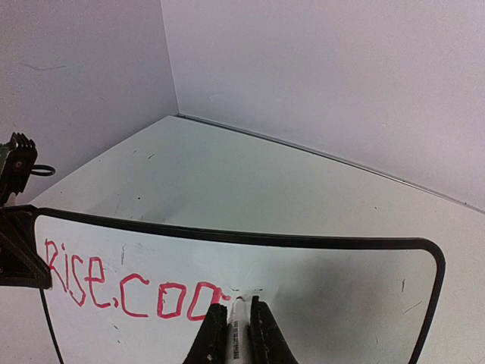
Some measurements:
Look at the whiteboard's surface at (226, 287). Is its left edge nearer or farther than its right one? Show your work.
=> Normal (right, down, forward): x=-0.19, y=0.03, z=-0.98
Result: Farther
